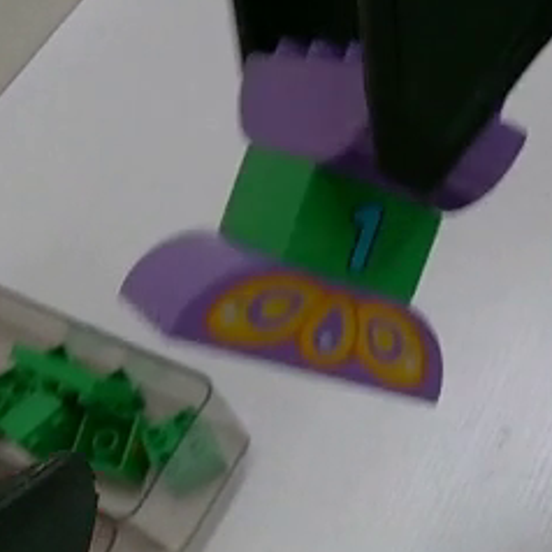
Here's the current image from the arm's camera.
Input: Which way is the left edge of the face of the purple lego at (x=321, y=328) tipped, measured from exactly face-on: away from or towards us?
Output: towards us
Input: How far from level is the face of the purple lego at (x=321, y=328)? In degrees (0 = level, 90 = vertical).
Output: 60 degrees
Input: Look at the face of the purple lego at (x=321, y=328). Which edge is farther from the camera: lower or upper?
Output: the lower edge
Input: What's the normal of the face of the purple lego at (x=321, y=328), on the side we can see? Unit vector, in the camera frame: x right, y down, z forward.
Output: x=0.44, y=0.13, z=-0.89
